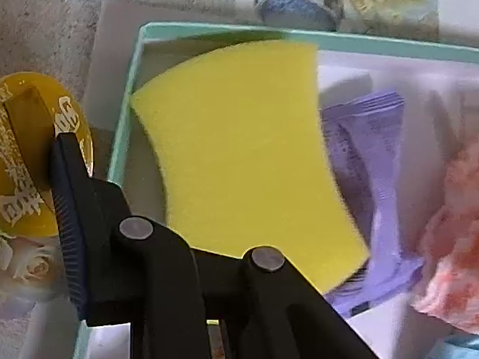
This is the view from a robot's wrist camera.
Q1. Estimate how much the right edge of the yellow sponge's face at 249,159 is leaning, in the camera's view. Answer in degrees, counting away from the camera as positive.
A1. 6

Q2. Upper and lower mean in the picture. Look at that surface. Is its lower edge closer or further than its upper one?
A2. Closer.

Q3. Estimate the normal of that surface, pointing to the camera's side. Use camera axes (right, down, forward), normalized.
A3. [0.09, -0.14, -0.99]

